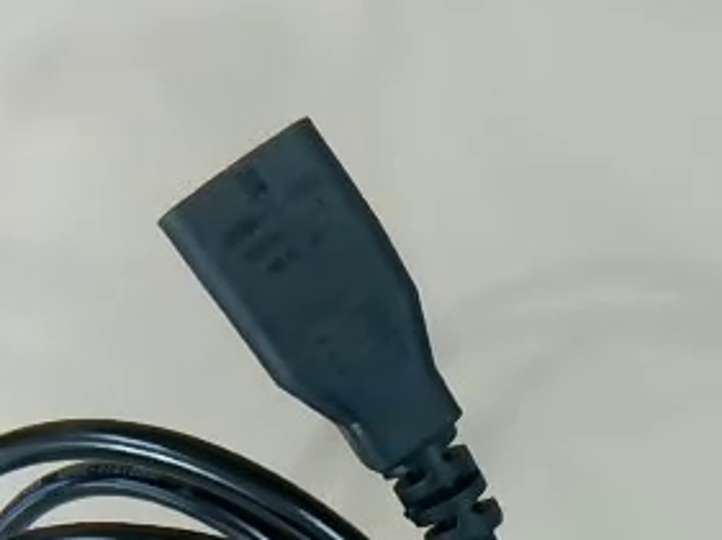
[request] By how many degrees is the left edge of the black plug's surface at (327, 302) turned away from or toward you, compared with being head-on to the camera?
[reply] Toward by 4 deg.
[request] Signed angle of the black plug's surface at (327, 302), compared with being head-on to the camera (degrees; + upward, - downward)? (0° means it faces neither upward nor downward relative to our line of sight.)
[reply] -2
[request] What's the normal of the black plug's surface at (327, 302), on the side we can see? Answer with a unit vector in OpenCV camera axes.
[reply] x=0.11, y=0.01, z=-0.99
